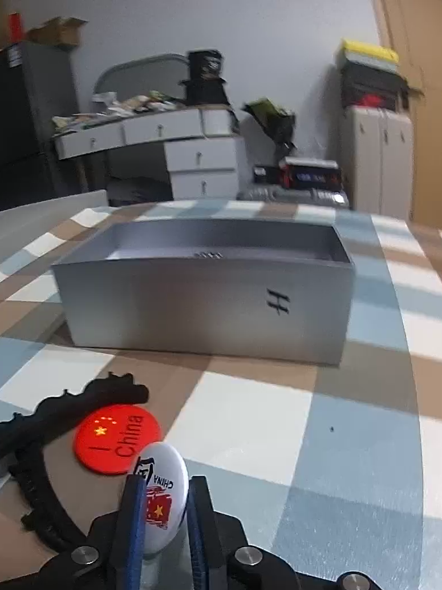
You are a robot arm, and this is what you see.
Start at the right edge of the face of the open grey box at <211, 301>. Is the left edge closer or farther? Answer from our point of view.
farther
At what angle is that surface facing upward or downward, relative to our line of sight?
down by 27 degrees
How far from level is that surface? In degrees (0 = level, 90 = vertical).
89 degrees
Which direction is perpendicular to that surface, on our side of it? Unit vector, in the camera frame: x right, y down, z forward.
x=-0.16, y=0.43, z=-0.89
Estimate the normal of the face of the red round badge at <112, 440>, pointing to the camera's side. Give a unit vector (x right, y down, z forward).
x=0.03, y=-0.87, z=-0.49
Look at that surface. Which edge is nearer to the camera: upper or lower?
lower
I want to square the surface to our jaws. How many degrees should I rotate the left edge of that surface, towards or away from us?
turn it towards us by 4 degrees
